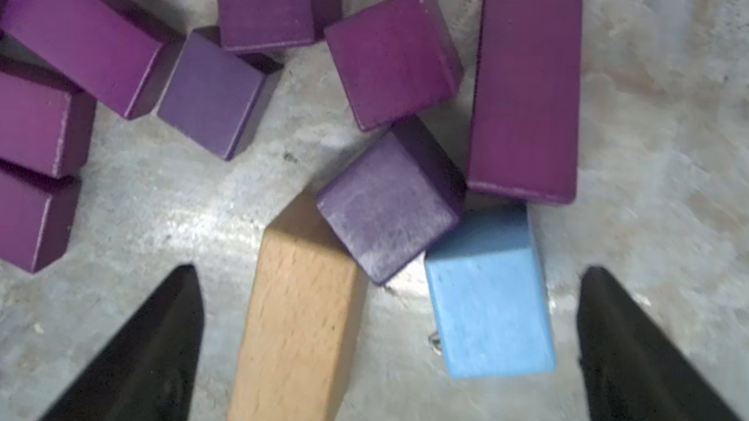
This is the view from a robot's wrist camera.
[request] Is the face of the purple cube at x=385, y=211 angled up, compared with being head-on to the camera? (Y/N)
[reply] N
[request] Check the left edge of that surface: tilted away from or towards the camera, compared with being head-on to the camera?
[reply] Away
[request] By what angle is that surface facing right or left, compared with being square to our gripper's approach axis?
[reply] Left by 10°
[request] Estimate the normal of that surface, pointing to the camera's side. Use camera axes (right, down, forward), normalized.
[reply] (-0.21, 0.39, -0.90)
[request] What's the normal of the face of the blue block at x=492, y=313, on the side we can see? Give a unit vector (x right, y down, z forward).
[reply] (-0.21, 0.37, -0.91)
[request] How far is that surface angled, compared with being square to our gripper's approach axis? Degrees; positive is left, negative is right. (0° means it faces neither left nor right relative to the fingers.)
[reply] 10
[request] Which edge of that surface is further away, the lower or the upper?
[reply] Lower
